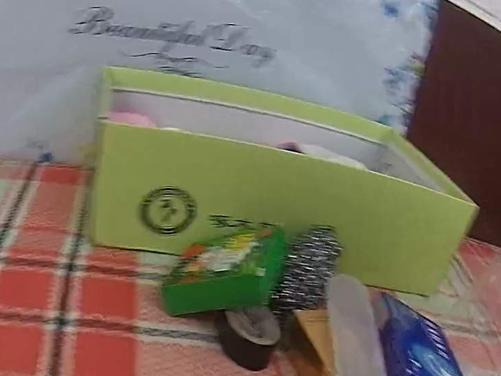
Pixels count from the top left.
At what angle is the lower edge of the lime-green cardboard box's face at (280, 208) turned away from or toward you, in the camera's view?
Away by 31 degrees.
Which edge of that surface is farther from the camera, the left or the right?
Right.
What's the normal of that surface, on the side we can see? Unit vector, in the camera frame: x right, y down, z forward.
(0.20, 0.46, -0.86)
